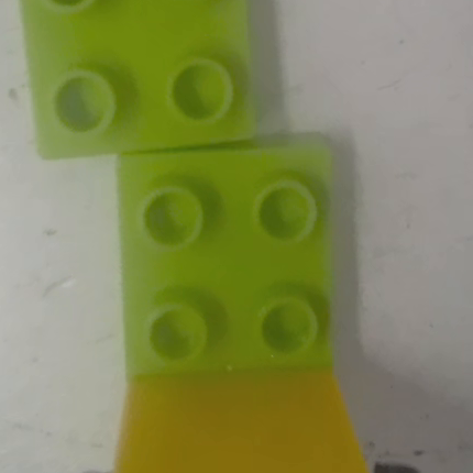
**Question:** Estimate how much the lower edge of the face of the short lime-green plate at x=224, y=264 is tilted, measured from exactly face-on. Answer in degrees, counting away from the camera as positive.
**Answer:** 24

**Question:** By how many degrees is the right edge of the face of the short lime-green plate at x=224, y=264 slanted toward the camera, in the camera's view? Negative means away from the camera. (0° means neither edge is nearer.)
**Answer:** -8

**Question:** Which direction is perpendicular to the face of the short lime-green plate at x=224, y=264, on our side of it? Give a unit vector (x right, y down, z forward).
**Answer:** x=0.15, y=0.37, z=-0.92

